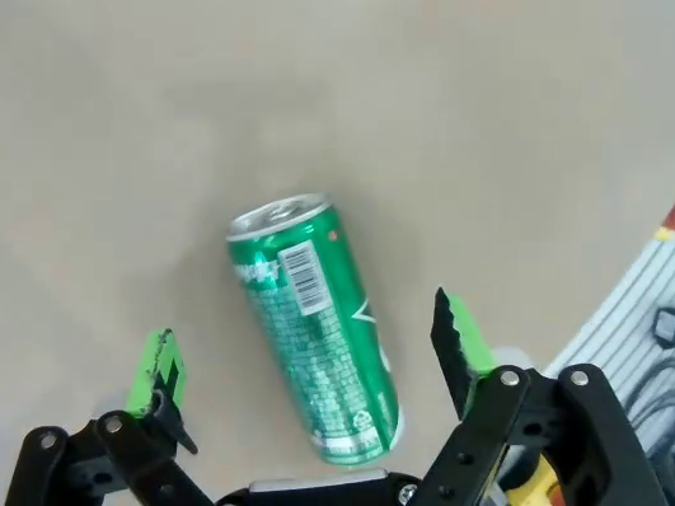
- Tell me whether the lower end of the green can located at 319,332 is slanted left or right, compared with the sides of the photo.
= right
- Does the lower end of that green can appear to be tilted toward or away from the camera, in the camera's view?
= away
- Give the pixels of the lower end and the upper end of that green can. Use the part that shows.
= 366,462 and 273,202
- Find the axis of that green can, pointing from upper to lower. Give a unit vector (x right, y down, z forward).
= [0.30, 0.91, 0.28]
